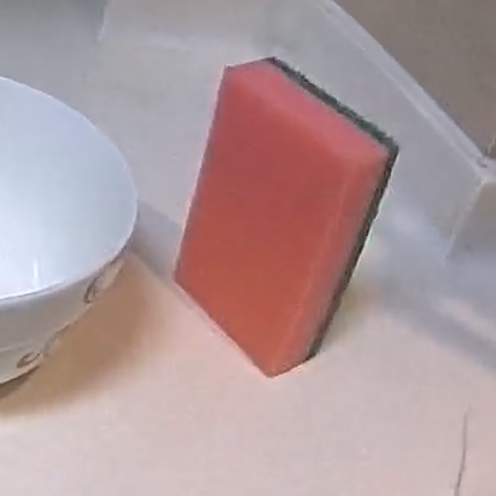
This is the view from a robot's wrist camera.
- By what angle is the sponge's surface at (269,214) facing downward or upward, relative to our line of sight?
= 17° down.
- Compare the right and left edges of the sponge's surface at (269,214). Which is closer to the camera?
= Right.
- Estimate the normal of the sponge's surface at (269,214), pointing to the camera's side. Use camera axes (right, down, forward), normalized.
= (-0.66, 0.25, -0.71)
